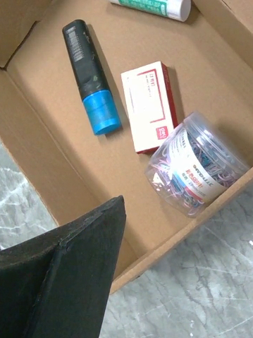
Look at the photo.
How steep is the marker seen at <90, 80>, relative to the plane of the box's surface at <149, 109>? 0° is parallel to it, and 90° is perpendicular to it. 3°
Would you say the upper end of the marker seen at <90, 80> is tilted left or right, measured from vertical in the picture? left
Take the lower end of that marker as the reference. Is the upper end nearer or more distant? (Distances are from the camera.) more distant
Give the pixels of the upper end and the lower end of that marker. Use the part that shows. <71, 20> and <108, 132>
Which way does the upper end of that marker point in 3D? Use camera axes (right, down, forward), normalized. (-0.30, -0.93, 0.21)
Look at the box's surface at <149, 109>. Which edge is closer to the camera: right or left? right
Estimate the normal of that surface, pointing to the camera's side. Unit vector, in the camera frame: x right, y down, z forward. (-0.49, 0.01, -0.87)
